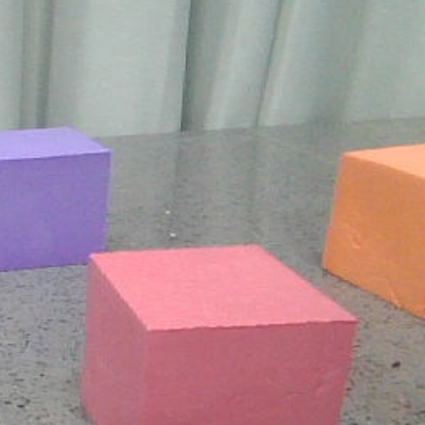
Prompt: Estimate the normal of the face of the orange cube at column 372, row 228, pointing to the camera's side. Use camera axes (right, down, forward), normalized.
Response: [-0.84, 0.14, -0.53]

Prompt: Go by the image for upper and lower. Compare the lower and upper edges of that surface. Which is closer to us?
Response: the upper edge

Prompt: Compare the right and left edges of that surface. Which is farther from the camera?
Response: the left edge

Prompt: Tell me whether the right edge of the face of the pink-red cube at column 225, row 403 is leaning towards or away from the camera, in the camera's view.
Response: away from the camera

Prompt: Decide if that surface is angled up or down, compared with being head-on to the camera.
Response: down

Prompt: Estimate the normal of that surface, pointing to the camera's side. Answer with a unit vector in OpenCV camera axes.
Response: [0.37, 0.32, -0.87]

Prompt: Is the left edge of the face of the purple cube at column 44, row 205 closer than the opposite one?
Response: yes

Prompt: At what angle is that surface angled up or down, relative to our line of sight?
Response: 19° down

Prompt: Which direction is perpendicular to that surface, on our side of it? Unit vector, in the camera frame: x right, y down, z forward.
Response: [0.48, 0.32, -0.82]

